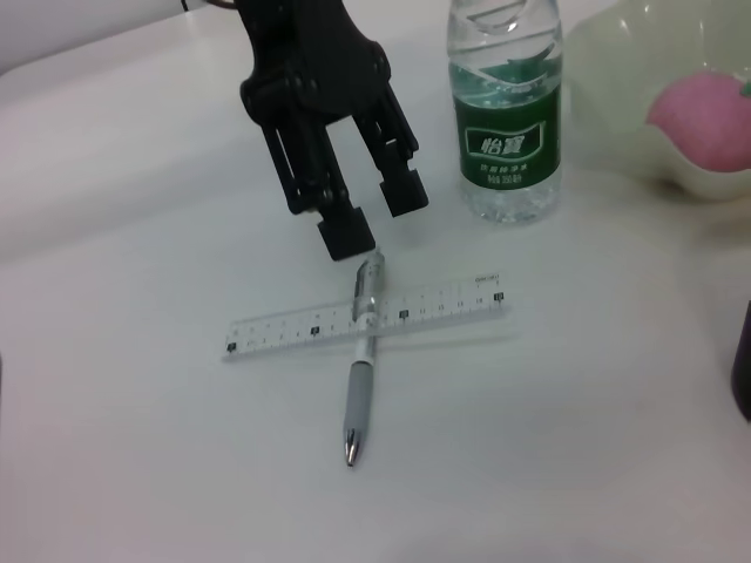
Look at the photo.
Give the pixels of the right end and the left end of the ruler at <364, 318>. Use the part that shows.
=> <504, 295> and <223, 342>
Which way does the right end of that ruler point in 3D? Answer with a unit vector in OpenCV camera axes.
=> (0.96, -0.17, -0.21)
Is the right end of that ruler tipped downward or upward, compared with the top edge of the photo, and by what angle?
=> upward by 10 degrees
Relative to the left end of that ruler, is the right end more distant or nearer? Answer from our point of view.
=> nearer
